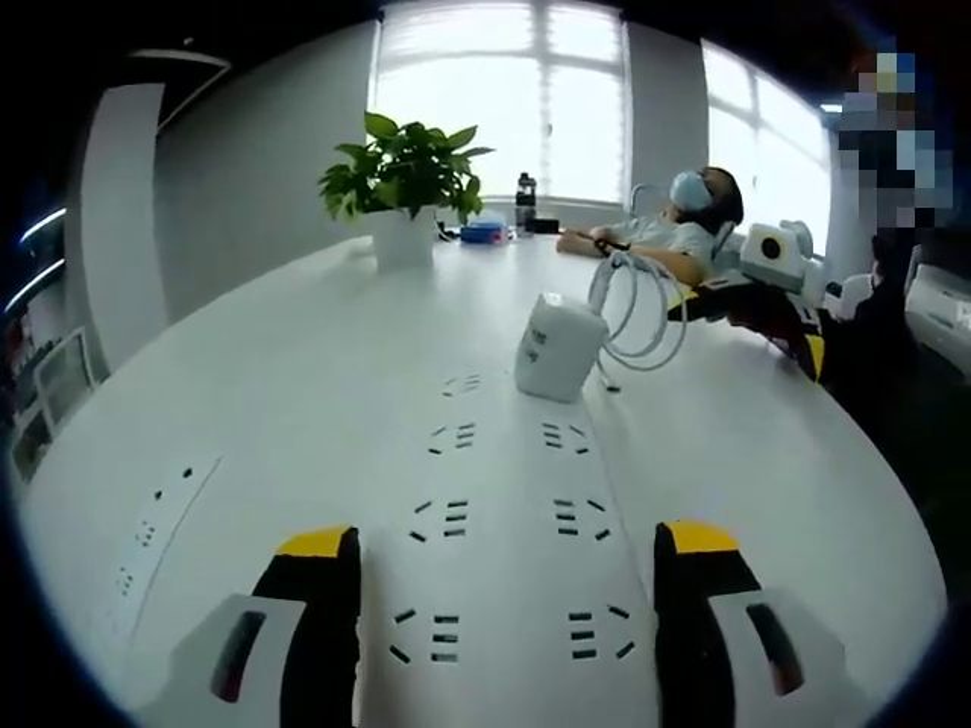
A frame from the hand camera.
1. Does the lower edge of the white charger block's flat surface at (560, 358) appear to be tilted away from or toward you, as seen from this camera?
away from me
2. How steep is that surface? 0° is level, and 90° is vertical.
86°
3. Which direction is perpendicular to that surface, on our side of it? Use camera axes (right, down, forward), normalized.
(-0.08, 0.42, -0.90)
